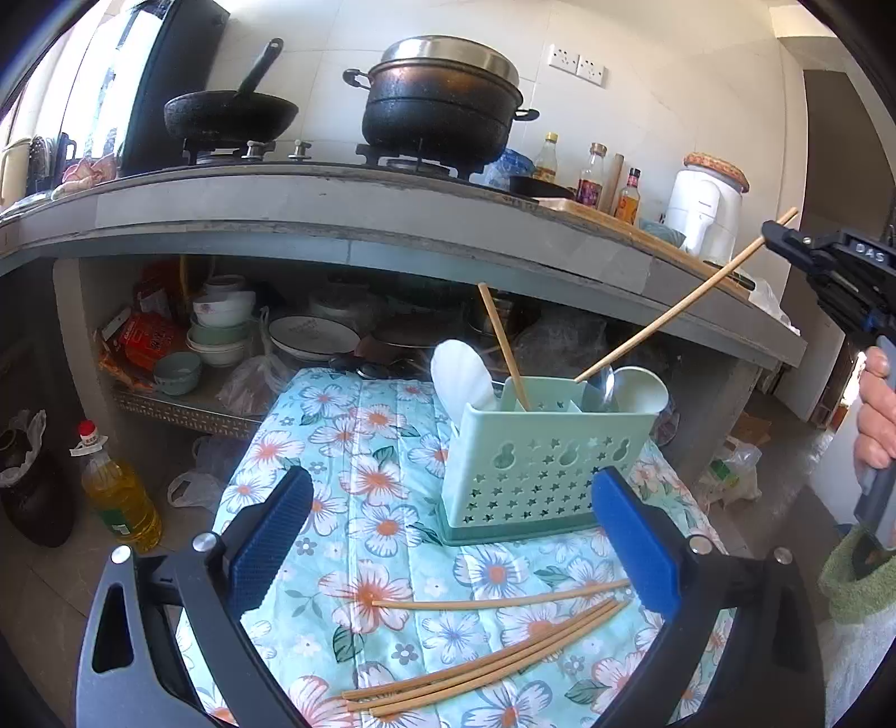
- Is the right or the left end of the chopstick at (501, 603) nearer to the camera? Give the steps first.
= Ends: right (629, 581); left (372, 603)
Axis, left to right (right, down, forward): x=0.99, y=0.09, z=0.14
Result: The left end
